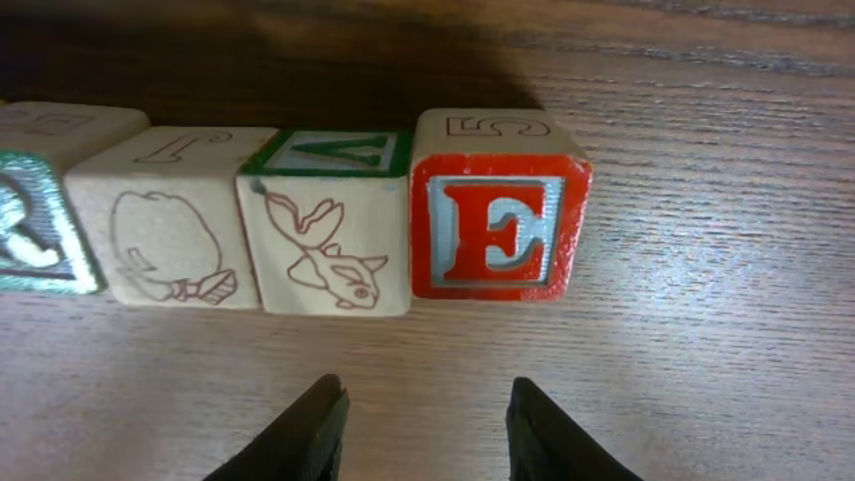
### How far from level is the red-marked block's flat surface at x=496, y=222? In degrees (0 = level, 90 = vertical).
1°

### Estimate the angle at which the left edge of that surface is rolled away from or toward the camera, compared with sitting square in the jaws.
0°

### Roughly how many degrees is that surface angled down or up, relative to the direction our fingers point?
Down by 5°

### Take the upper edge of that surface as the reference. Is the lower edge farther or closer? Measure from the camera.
Farther

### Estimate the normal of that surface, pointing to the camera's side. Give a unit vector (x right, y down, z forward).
x=-0.01, y=0.49, z=-0.87

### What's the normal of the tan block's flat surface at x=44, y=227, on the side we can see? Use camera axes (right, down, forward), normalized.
x=-0.01, y=0.48, z=-0.88

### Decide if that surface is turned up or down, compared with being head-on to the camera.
Down

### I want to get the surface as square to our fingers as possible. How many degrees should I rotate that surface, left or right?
0°

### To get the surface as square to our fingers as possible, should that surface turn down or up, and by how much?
Turn it up by 4°

